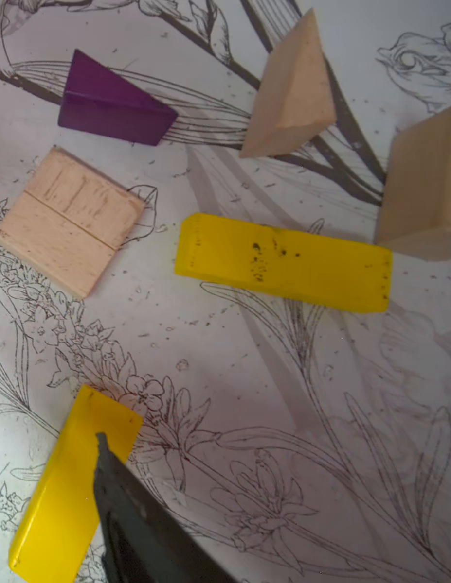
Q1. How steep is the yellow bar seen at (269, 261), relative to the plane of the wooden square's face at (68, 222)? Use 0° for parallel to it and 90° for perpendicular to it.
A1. 0 deg.

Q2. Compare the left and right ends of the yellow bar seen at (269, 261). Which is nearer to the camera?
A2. Left.

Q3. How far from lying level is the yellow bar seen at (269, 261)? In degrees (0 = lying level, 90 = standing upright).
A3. 0 deg.

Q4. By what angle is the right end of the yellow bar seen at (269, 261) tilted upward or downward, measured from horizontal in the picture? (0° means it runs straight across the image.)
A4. Down by 13 deg.

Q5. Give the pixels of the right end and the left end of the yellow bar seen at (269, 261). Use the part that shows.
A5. (396, 290) and (176, 239)

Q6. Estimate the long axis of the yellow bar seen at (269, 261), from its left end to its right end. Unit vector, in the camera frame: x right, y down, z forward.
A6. (0.85, 0.24, 0.46)

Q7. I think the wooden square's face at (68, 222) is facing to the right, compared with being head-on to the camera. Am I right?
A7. Yes.

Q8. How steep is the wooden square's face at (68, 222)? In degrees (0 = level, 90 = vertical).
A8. 1 deg.

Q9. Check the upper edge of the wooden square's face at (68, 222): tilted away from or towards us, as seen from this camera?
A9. Away.

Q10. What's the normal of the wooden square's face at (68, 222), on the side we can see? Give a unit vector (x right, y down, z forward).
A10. (0.50, -0.14, -0.85)

